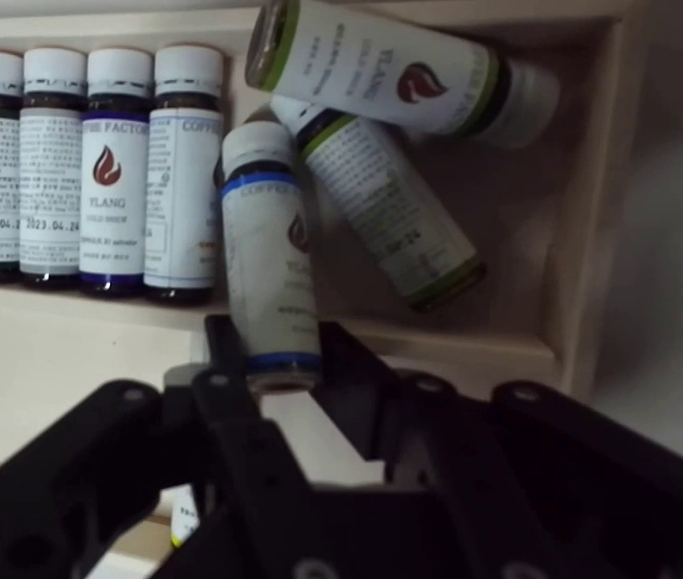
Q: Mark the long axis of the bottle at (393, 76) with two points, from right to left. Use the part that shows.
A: (553, 115) and (250, 41)
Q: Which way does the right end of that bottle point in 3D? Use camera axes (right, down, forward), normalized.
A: (0.91, 0.19, 0.38)
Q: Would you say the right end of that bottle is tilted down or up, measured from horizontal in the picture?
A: Down
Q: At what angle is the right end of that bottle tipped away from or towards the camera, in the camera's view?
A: 22° away
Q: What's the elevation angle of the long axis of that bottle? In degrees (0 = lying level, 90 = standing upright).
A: 23°
